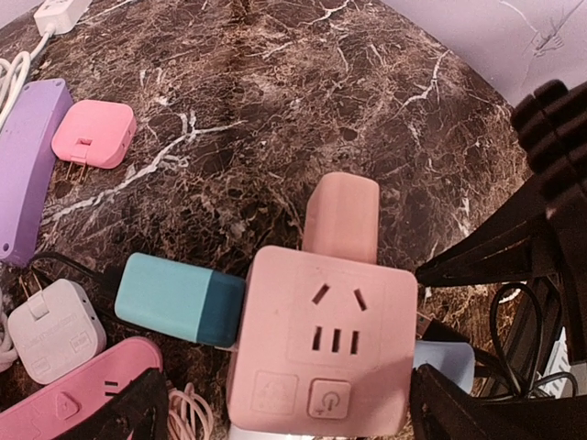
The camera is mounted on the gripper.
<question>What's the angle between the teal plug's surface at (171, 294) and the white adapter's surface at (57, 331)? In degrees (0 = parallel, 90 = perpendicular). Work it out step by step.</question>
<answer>Normal (right, down, forward): x=0.16, y=-0.40, z=-0.90
Other normal: x=0.19, y=-0.34, z=-0.92
Result: 3°</answer>
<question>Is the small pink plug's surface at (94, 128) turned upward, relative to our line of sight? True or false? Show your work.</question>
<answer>Normal (right, down, forward): x=0.22, y=-0.33, z=-0.92
Result: true</answer>
